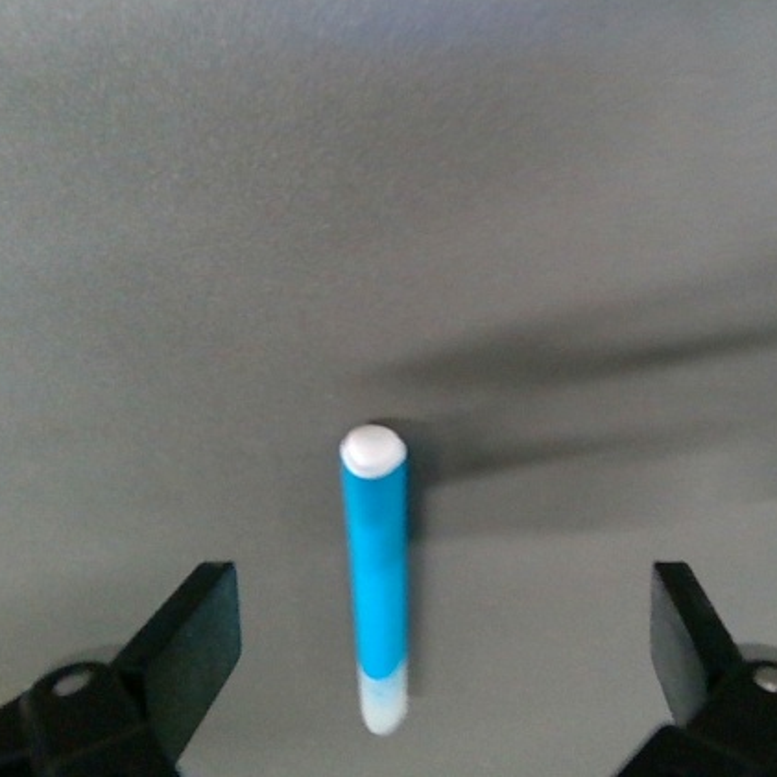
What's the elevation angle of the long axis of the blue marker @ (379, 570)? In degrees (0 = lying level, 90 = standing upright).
0°

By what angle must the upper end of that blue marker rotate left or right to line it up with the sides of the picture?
turn it 2° right

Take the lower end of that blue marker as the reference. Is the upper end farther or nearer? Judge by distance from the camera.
nearer

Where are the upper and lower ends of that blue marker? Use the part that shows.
(374, 424) and (386, 733)

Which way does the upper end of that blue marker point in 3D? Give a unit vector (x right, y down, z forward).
[-0.02, -0.76, -0.65]

